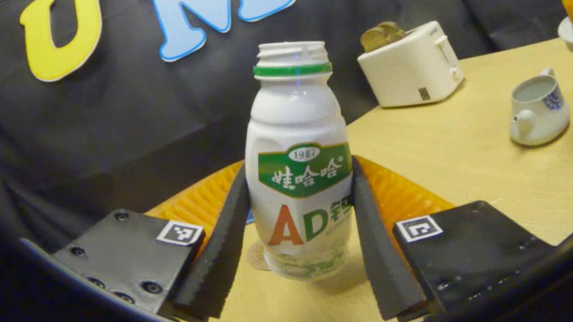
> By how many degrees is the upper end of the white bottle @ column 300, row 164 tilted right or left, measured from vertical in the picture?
Left by 4 degrees
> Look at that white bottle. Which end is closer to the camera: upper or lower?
The upper end
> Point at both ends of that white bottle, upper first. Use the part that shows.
column 292, row 42 and column 308, row 279
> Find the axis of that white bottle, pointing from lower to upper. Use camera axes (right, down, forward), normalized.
[-0.06, -0.94, -0.33]
